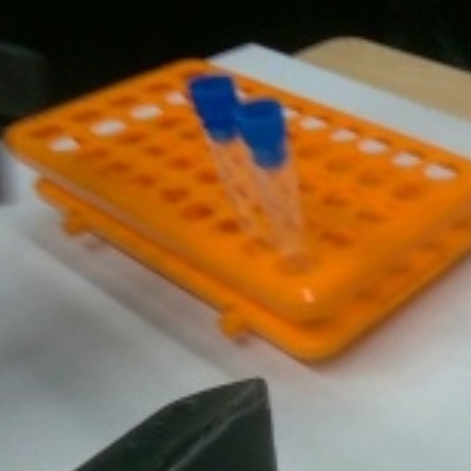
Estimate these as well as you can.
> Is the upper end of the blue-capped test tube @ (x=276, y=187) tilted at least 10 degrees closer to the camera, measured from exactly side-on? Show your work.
Ends: upper (x=257, y=101); lower (x=294, y=267)
Axis, lower to upper (right, down, forward): (-0.19, -0.78, -0.60)
Result: Yes
